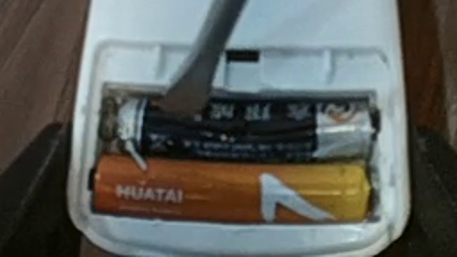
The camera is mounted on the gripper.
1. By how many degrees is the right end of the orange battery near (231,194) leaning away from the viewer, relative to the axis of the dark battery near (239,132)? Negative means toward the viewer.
3
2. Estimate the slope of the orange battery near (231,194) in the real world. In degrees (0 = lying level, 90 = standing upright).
27 degrees.
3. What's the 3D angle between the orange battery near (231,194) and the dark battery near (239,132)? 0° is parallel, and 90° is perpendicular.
4 degrees.
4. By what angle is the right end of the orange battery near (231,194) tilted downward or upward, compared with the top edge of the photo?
2 degrees down.
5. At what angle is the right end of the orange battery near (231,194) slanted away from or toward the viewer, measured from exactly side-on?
1 degree away.
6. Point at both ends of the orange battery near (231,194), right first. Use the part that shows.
(370,193) and (93,183)
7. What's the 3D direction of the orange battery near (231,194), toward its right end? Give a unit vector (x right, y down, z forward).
[1.00, 0.04, 0.00]
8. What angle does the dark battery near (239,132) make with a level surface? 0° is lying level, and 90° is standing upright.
24 degrees.
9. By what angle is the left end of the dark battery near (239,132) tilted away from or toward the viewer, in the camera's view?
1 degree away.
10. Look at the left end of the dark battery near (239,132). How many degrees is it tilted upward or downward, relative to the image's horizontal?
1 degree down.
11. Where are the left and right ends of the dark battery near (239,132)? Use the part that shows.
(100,129) and (377,125)
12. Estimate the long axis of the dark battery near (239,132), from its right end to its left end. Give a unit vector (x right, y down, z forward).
[-1.00, 0.01, 0.03]
